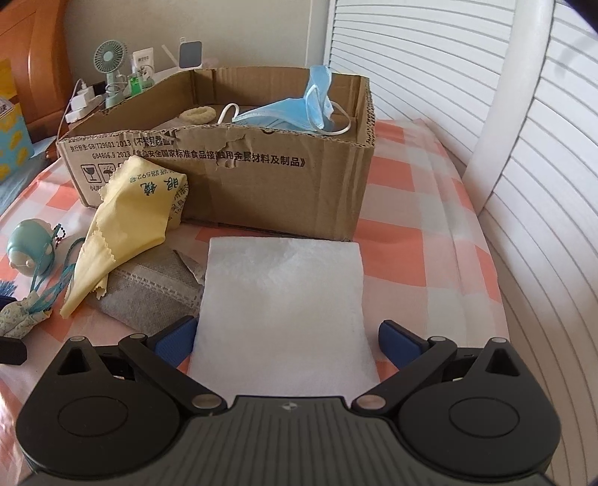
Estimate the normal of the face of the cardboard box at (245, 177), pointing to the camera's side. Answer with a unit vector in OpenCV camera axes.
(-0.17, 0.71, -0.69)
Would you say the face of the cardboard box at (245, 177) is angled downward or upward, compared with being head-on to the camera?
downward
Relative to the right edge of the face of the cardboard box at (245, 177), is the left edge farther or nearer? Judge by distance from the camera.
farther
